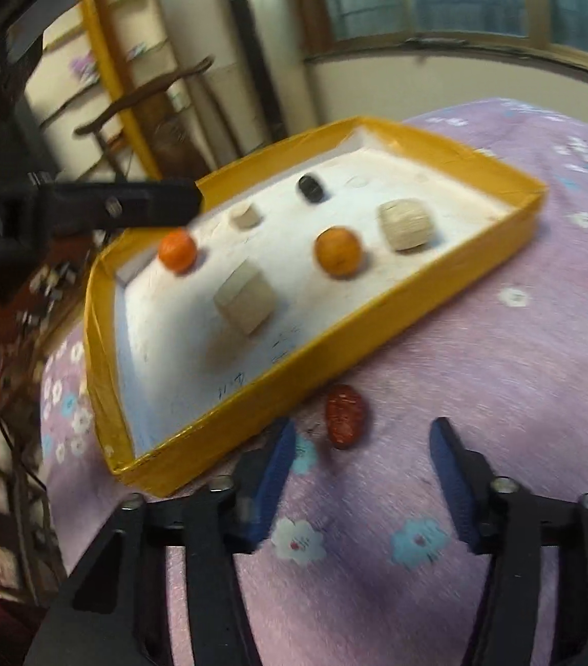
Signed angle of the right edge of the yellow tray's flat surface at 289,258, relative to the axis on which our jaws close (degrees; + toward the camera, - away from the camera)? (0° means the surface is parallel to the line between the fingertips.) 7
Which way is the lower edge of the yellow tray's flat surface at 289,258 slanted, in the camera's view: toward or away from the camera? toward
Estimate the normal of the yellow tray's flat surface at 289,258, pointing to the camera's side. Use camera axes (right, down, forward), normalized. (-0.29, -0.56, -0.77)
